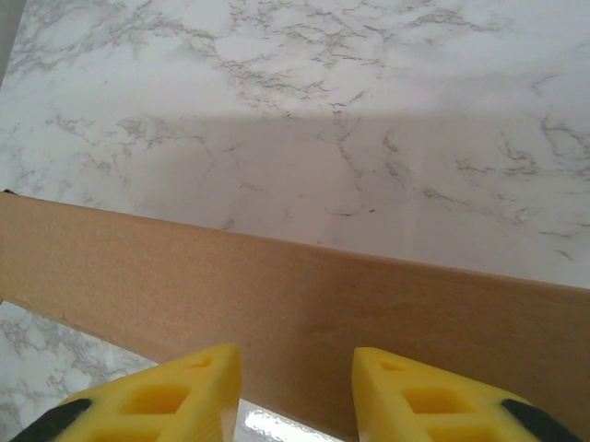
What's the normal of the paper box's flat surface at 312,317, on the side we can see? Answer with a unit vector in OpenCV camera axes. x=-0.38, y=-0.25, z=-0.89
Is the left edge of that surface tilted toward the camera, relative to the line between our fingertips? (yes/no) No
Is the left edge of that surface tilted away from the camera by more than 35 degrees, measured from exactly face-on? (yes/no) No
